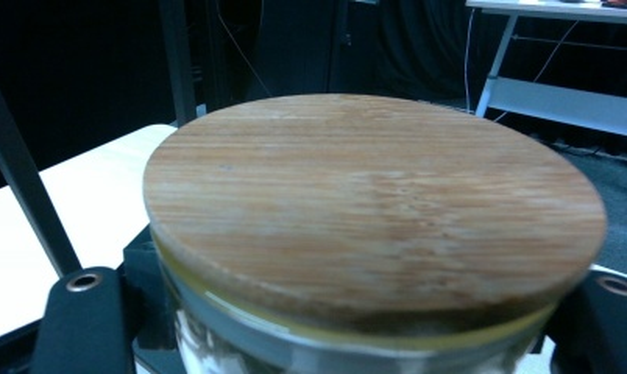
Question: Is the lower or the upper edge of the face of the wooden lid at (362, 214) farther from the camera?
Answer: Upper.

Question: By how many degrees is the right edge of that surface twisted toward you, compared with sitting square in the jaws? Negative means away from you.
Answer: -1

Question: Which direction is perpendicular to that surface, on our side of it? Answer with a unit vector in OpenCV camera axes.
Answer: [0.06, -0.82, -0.56]

